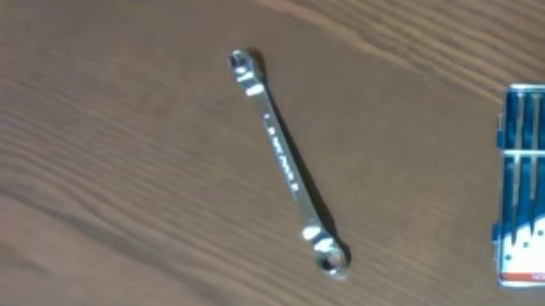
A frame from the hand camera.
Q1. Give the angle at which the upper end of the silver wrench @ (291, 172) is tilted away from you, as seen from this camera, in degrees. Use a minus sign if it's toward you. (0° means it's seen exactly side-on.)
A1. 30

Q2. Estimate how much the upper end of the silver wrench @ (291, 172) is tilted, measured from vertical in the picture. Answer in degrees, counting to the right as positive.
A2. -23

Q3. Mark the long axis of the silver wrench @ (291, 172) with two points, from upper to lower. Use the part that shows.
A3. (239, 49) and (338, 280)

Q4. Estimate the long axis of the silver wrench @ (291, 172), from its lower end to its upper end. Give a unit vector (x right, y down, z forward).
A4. [-0.28, -0.81, 0.51]

